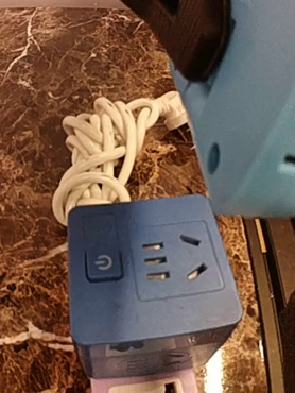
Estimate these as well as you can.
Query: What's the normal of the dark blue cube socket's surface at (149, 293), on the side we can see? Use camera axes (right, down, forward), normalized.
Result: [0.08, -0.62, -0.78]
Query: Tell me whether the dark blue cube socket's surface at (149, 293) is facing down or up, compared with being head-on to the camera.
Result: Up.
